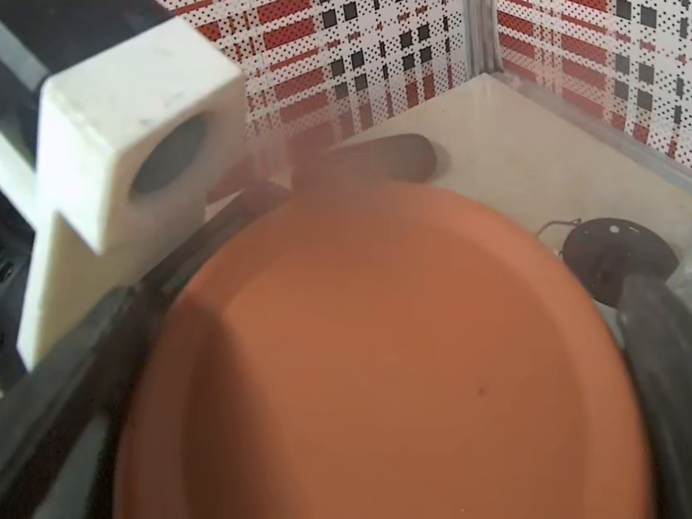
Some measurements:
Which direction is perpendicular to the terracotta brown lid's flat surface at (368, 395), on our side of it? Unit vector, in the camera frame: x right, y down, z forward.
[-0.01, -0.48, -0.88]
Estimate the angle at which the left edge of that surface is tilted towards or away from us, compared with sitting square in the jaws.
towards by 2 degrees
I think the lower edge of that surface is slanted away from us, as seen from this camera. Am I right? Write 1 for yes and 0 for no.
0
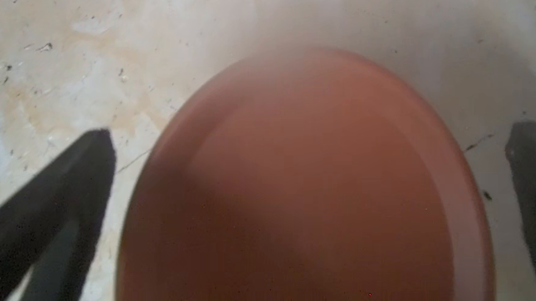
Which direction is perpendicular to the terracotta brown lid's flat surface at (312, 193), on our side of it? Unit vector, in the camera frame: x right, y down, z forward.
[-0.06, 0.13, -0.99]
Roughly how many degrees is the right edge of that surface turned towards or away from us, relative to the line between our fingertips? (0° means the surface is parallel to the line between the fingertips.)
away by 2 degrees
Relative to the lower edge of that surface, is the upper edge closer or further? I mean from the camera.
closer
